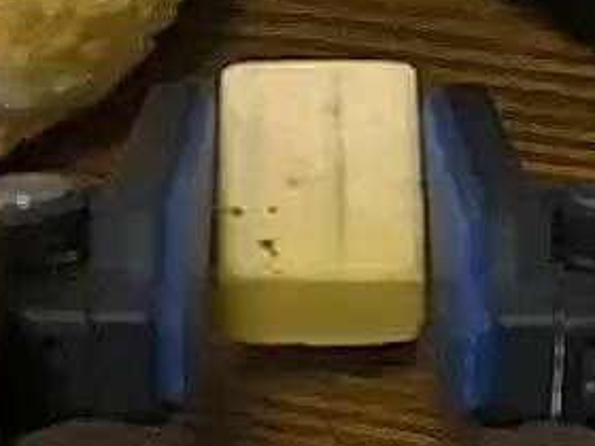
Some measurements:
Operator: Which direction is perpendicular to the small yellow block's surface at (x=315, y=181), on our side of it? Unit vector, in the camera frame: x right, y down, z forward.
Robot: (-0.06, -0.31, -0.95)
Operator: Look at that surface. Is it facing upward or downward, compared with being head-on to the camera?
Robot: up
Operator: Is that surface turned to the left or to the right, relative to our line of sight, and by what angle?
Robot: left by 3 deg
